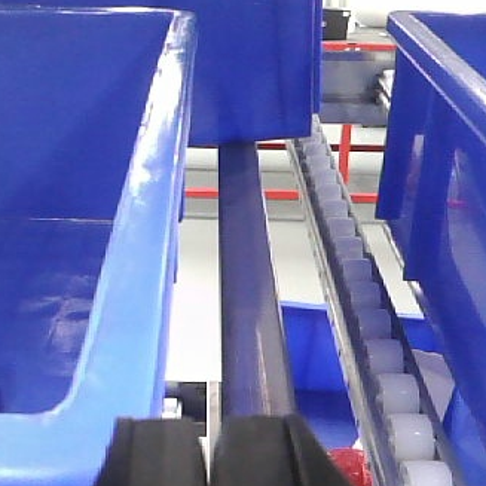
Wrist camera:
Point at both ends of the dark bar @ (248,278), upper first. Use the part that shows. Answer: (238,142) and (258,416)
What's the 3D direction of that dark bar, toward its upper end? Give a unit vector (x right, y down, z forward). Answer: x=-0.03, y=-0.48, z=0.88
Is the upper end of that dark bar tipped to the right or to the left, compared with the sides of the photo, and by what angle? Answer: Left by 4°.
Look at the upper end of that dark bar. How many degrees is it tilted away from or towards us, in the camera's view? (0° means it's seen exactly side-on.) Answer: Away by 62°.
